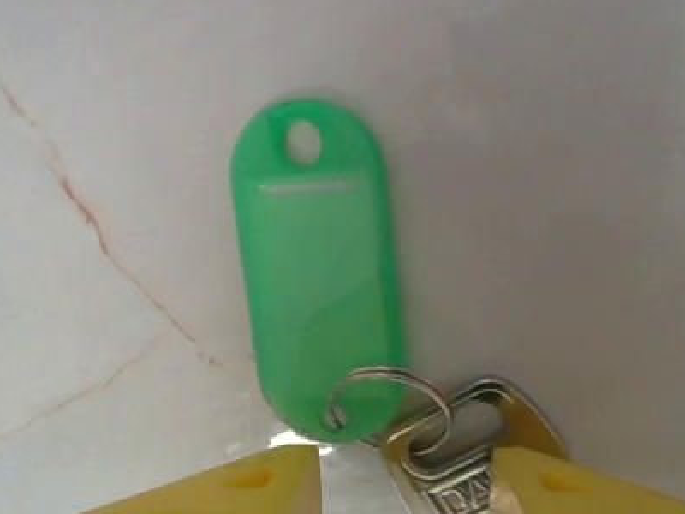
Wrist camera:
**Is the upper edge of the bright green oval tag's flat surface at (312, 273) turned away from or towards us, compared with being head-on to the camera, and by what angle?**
Towards by 19 degrees

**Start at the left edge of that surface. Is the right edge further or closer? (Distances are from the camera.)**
Closer

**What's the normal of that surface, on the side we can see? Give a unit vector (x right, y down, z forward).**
[-0.34, 0.27, -0.90]

